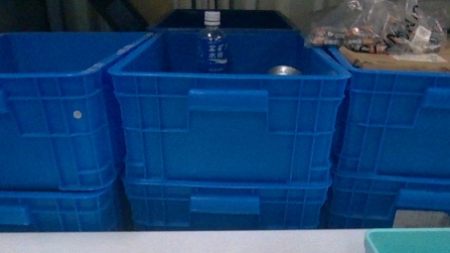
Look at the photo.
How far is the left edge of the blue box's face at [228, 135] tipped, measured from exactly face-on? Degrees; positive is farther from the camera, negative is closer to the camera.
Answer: 1
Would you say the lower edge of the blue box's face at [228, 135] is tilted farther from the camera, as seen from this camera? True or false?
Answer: true
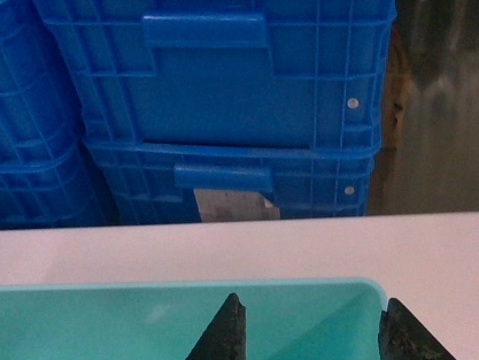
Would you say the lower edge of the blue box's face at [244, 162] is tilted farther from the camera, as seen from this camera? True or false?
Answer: true
